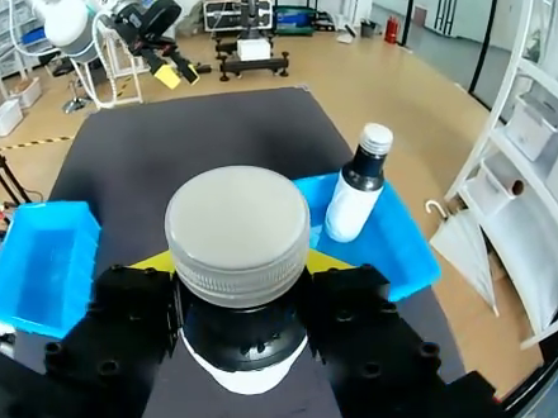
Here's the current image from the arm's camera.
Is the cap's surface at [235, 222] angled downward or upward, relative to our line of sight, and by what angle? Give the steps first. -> Normal (right, down, forward): [0.09, -0.56, -0.82]
Result: 31 degrees upward
